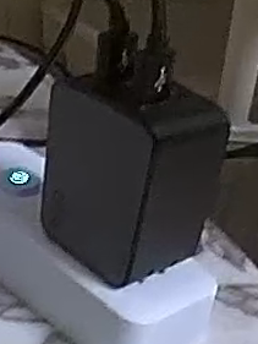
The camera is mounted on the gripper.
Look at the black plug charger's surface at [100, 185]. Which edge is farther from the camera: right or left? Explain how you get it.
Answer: Normal (right, down, forward): [-0.64, 0.29, -0.71]
Result: left
